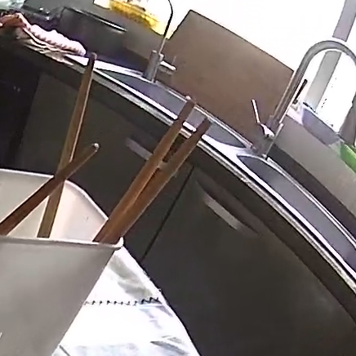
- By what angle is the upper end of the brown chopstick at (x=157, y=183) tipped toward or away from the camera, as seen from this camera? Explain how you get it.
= Ends: upper (x=210, y=119); lower (x=103, y=247)
Axis, lower to upper (right, down, forward): (0.66, -0.74, -0.09)
Result: 7 degrees toward the camera.
